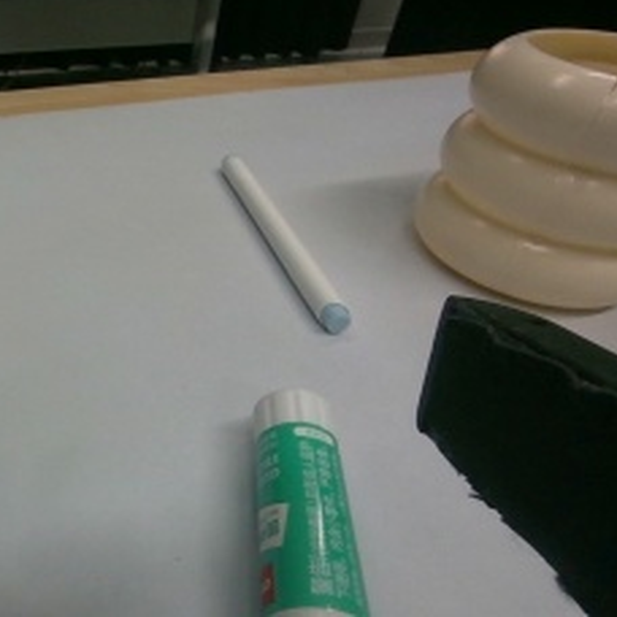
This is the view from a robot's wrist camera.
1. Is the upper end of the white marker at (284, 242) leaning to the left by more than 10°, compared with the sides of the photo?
Yes.
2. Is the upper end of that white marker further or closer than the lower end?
Further.
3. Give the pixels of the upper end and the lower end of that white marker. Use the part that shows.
(228, 157) and (342, 330)
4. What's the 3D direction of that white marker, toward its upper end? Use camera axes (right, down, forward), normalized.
x=-0.38, y=-0.65, z=0.66
